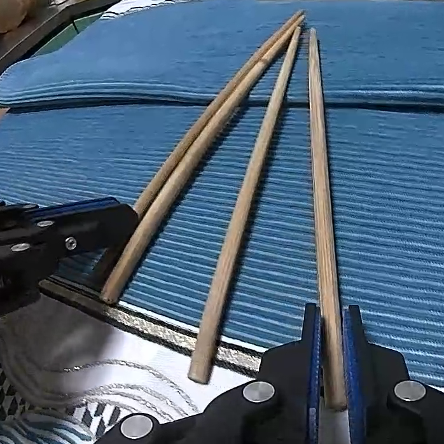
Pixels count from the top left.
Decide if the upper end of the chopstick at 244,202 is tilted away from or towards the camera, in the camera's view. Away.
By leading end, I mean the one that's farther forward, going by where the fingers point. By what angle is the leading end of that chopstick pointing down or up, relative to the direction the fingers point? 40 degrees up.
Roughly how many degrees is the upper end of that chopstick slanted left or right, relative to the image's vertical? 16 degrees right.
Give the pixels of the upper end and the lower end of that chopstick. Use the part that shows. 303,26 and 197,382
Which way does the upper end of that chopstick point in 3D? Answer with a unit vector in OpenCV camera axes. x=0.26, y=-0.82, z=0.51
